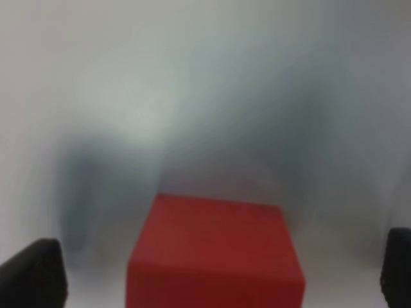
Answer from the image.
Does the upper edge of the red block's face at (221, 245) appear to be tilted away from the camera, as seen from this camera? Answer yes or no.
yes
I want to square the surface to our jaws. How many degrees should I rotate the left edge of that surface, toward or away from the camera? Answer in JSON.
{"turn": "away", "degrees": 6}
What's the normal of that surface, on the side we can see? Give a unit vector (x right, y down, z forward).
[0.10, -0.95, -0.29]
